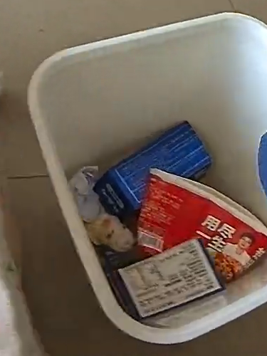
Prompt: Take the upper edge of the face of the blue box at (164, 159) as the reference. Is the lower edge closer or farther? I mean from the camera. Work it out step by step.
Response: Normal (right, down, forward): (0.07, -0.23, -0.97)
Result: closer

